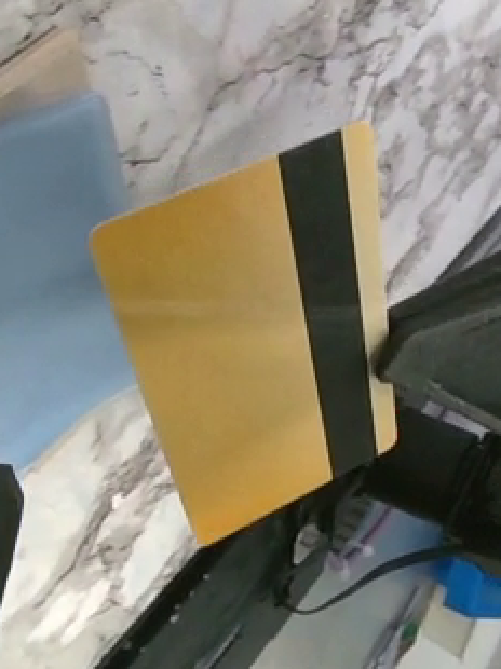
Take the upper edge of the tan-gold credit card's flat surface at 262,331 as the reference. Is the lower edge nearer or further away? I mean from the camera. further away
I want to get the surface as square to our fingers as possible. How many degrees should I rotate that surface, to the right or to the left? turn it left by 29°
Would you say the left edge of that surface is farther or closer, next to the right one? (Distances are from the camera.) closer
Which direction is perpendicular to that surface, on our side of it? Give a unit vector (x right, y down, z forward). [0.44, 0.49, -0.76]
